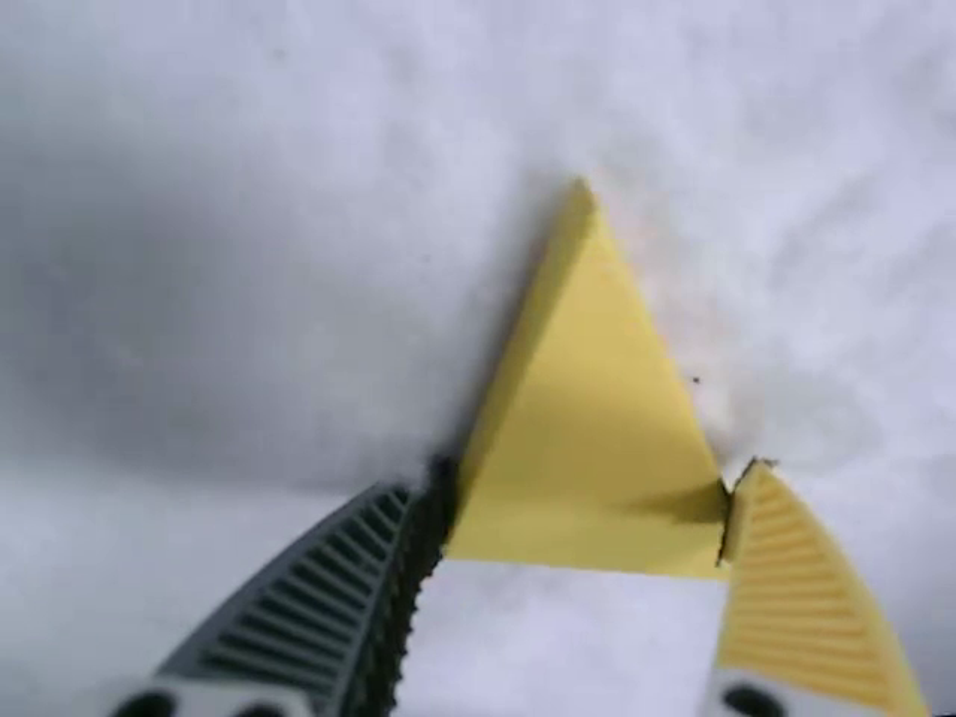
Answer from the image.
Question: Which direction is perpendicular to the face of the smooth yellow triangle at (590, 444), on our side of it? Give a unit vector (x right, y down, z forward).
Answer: (0.08, 0.55, -0.83)

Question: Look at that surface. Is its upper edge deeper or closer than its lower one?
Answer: closer

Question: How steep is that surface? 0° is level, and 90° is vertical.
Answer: 7 degrees

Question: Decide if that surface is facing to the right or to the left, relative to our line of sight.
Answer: right

